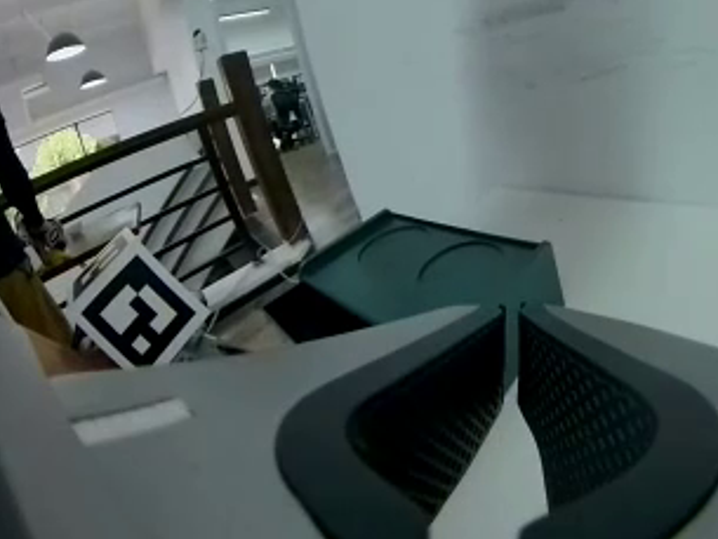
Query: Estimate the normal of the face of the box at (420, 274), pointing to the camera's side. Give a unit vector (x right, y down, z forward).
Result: (-0.39, -0.77, -0.51)
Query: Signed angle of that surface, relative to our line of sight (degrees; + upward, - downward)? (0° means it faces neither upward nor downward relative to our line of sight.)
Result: 53
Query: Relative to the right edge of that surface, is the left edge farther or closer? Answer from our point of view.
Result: farther
